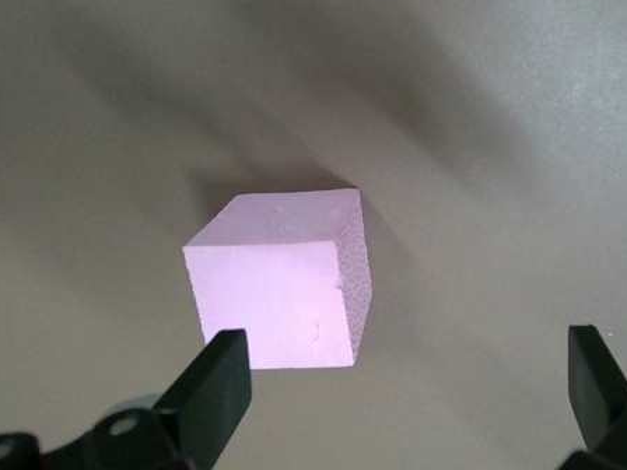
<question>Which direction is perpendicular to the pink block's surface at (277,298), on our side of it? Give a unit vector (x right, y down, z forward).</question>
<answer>(-0.24, 0.41, -0.88)</answer>
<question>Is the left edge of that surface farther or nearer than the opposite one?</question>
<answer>farther</answer>
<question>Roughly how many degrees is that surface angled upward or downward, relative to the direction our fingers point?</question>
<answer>downward by 8°</answer>
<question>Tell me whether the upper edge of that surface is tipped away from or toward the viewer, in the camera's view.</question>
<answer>toward the viewer</answer>
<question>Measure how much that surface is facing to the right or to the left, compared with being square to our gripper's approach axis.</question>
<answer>to the left by 2°</answer>
